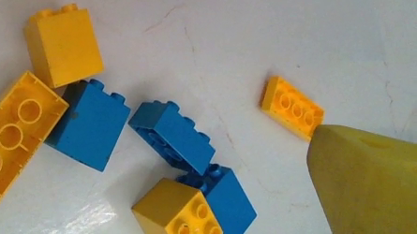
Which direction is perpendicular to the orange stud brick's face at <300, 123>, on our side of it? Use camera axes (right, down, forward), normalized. x=0.61, y=-0.01, z=-0.79
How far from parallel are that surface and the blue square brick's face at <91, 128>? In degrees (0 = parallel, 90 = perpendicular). 4°.
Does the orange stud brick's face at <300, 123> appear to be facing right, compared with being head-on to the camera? Yes.
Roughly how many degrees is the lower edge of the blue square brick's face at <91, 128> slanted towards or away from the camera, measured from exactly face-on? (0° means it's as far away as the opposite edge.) 6° away.
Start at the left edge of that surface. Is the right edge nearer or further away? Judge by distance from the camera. Further away.
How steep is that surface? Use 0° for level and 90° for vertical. 0°.
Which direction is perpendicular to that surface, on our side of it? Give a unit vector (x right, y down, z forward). x=0.66, y=0.04, z=-0.75
